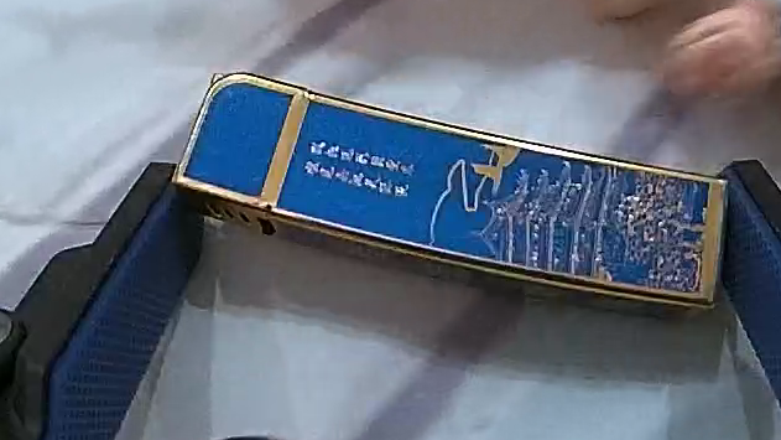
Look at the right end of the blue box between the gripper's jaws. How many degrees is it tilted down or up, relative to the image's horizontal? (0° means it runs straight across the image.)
12° down
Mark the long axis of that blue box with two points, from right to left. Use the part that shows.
[726, 246] and [188, 129]
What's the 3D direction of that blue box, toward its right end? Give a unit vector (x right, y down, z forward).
x=0.97, y=0.23, z=-0.08
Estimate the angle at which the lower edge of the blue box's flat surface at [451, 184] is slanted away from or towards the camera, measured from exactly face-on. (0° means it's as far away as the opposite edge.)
14° towards the camera
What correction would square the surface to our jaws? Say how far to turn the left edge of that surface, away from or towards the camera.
turn it 2° away from the camera
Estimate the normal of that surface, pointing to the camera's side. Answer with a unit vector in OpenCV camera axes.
x=-0.03, y=-0.20, z=-0.98
